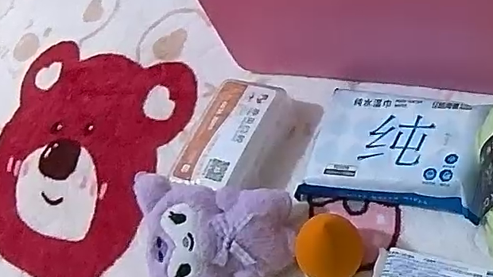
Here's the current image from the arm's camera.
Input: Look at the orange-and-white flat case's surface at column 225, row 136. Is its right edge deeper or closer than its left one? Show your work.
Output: Normal (right, down, forward): [-0.42, -0.55, -0.72]
Result: closer
